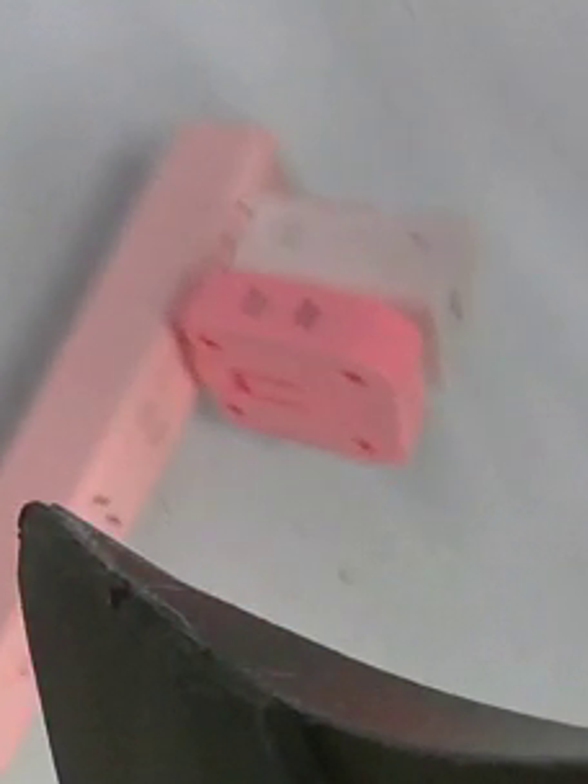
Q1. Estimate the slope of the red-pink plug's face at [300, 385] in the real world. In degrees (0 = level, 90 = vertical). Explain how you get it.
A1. Normal (right, down, forward): [-0.29, 0.86, -0.43]
Up: [0.54, -0.13, -0.83]
Result: 85 degrees

